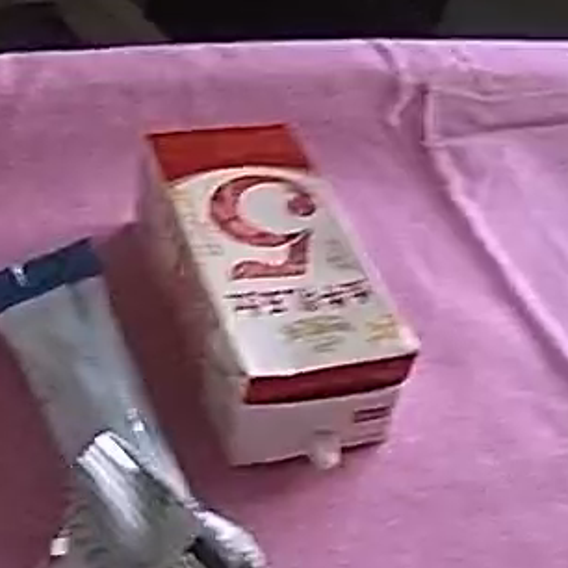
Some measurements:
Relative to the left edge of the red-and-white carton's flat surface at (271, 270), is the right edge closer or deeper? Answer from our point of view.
deeper
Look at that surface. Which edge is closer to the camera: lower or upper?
the lower edge
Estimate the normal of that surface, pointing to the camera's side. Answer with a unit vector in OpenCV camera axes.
(0.19, -0.73, -0.65)
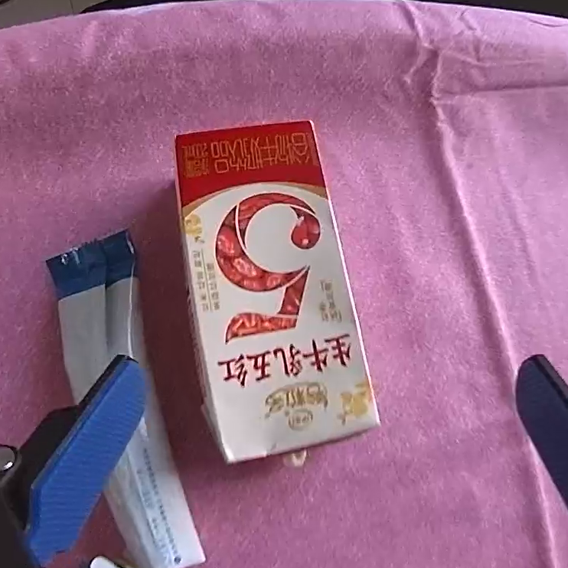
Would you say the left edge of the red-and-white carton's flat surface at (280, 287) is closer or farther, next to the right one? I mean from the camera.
closer
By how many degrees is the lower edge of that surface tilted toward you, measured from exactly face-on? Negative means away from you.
11
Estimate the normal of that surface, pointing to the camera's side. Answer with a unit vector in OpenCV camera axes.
(0.15, -0.19, -0.97)
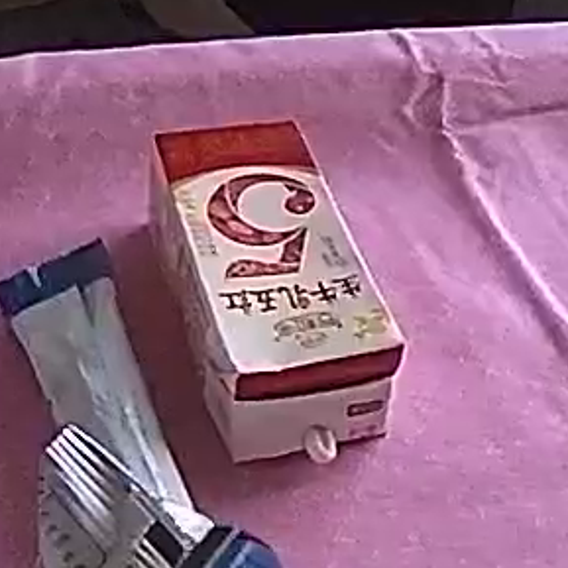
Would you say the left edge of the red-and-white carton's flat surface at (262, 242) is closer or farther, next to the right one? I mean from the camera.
closer
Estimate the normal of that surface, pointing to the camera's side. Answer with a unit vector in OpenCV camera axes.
(0.10, -0.74, -0.66)
